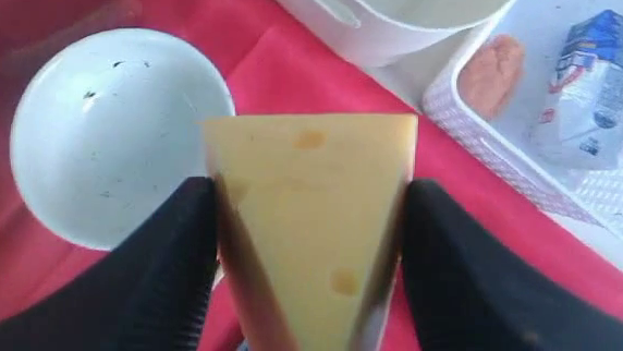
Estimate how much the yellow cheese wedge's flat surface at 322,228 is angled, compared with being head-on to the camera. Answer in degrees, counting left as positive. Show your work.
Normal (right, down, forward): (-0.02, -0.41, -0.91)
Result: 0
